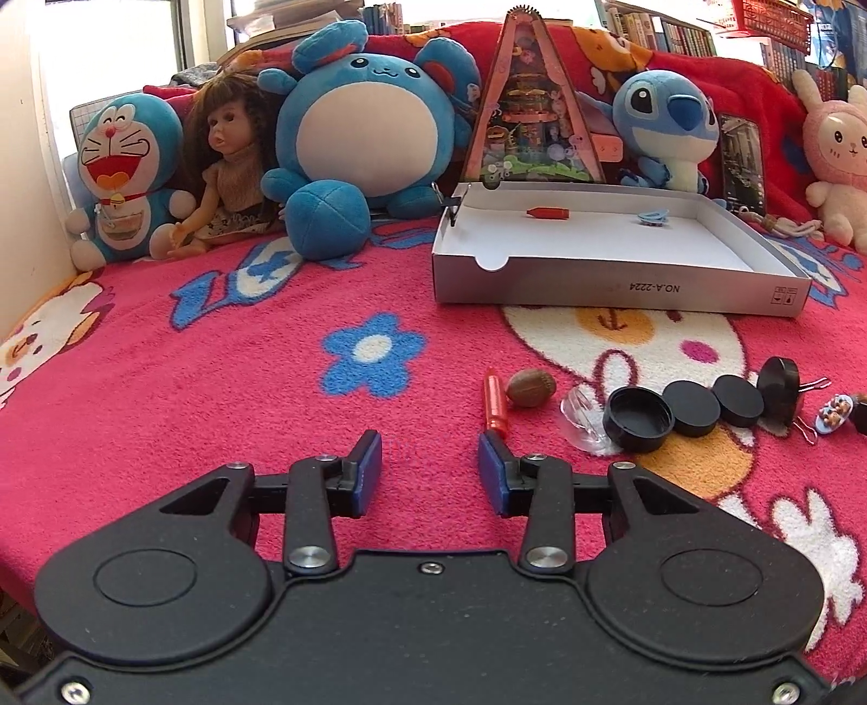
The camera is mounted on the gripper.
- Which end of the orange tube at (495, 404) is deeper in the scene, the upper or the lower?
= upper
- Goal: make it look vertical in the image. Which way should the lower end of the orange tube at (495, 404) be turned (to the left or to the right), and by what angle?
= turn it left by 9 deg
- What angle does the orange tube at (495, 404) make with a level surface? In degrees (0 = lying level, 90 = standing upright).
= 3 deg
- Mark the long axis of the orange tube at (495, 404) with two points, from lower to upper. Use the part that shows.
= (500, 438) and (489, 369)
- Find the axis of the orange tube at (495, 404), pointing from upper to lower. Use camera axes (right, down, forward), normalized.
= x=0.01, y=0.65, z=-0.76
